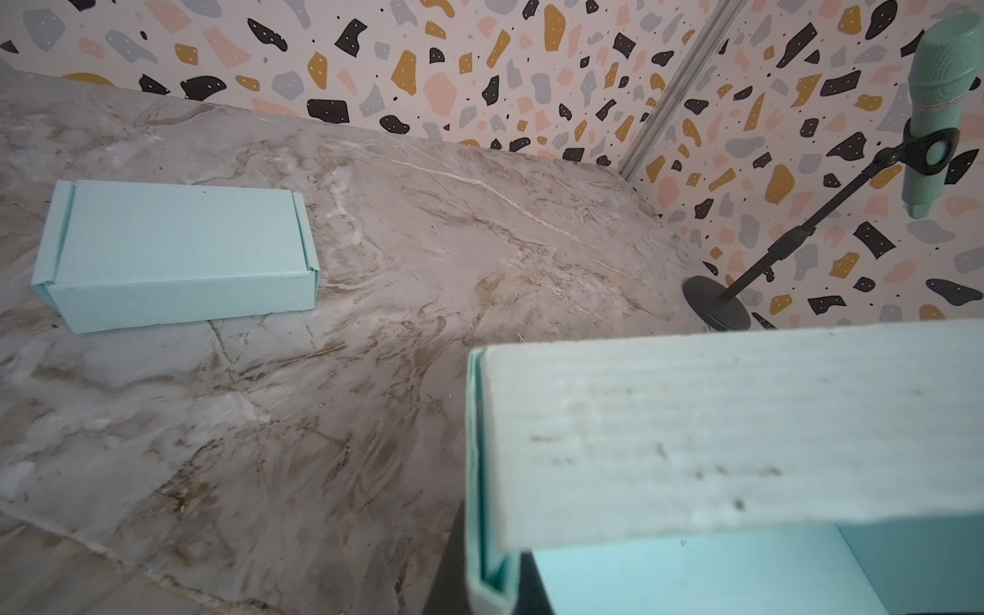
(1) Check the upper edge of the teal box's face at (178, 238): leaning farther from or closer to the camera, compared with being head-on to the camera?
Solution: Farther.
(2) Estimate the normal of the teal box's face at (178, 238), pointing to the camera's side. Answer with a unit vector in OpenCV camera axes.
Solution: x=0.37, y=-0.63, z=-0.68
